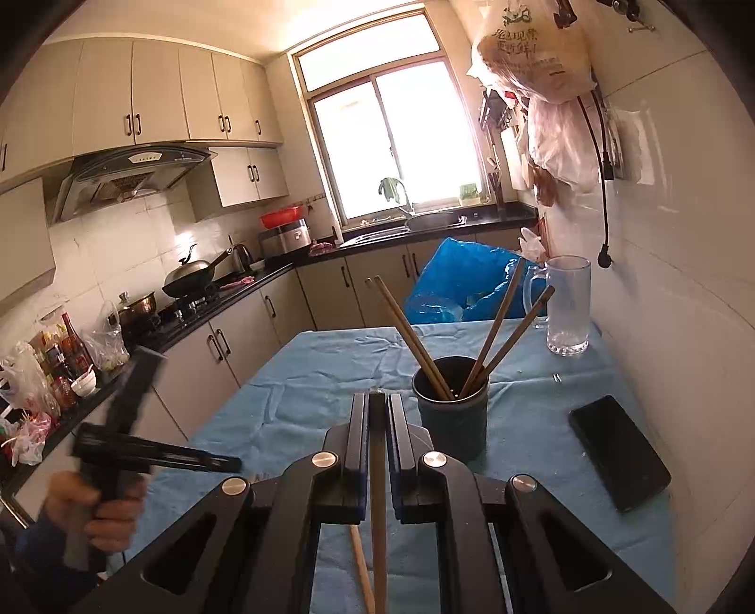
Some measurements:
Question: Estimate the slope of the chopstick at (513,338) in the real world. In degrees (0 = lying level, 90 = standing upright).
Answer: 56°.

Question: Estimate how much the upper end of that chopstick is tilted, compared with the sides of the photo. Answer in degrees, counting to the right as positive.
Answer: 38

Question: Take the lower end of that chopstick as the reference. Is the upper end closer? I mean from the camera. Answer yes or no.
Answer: Yes.

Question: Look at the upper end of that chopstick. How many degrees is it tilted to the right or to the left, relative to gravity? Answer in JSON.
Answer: {"direction": "right", "degrees": 32}

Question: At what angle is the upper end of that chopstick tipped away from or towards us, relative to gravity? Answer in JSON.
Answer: {"direction": "towards", "degrees": 13}

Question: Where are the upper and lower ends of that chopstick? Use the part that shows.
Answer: (551,285) and (472,388)

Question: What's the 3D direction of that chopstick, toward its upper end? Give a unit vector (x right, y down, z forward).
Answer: [0.20, -0.71, -0.67]

